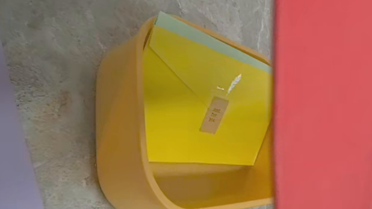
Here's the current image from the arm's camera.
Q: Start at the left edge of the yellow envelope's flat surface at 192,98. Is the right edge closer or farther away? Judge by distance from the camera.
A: farther away
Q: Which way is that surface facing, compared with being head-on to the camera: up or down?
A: down
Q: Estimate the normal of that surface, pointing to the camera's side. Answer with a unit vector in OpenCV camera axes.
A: (0.52, 0.44, -0.73)
